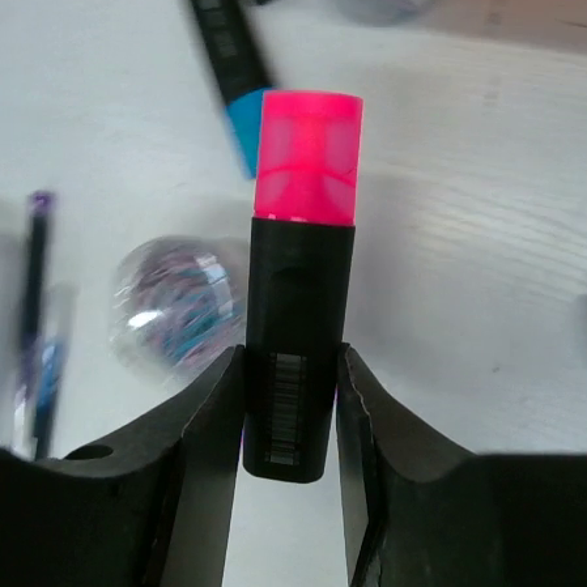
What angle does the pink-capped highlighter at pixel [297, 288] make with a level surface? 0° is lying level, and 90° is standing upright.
6 degrees
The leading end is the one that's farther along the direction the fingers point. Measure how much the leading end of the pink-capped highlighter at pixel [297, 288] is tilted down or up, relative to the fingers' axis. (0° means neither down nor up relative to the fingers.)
up by 51 degrees
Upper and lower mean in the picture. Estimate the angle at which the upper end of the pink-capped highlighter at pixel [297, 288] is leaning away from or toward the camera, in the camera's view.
toward by 12 degrees
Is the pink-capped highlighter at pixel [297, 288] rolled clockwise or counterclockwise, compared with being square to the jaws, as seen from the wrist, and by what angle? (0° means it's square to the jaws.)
clockwise by 3 degrees
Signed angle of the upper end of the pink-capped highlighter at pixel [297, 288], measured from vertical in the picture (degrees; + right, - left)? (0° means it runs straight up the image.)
3
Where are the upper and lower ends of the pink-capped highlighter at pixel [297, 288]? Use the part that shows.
[307, 91] and [288, 481]
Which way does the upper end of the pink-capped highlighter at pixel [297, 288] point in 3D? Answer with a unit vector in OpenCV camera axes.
(0.05, -0.98, -0.18)
